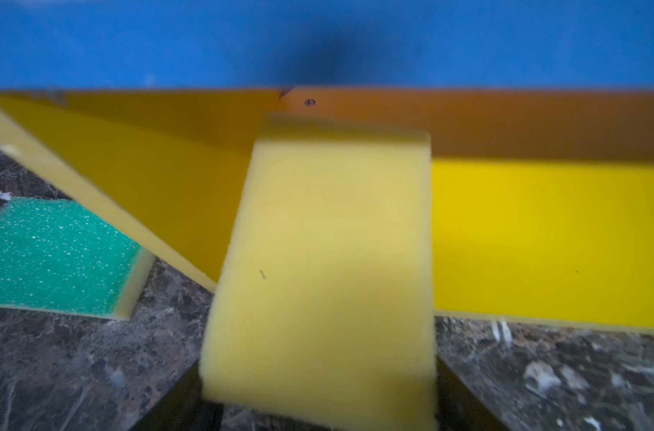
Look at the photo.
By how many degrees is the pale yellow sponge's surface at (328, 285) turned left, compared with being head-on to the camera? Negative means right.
-1
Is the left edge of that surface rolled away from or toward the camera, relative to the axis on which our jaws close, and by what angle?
2 deg away from the camera
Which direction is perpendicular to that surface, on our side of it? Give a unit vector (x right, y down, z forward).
(0.02, -0.37, -0.93)
